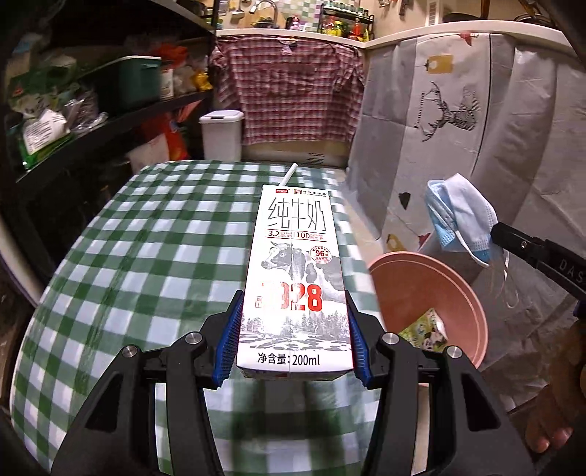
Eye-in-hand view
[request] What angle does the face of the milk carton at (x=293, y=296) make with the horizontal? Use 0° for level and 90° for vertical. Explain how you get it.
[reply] Normal (right, down, forward): (0.08, -0.67, -0.73)
Up: (0.11, -0.77, -0.64)
Result: 8°.
